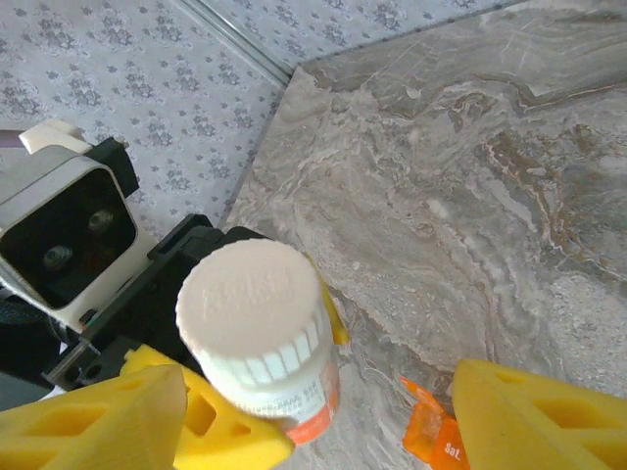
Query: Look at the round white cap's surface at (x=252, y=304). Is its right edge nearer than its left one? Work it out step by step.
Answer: Normal (right, down, forward): x=-0.11, y=-0.62, z=-0.77
Result: Yep
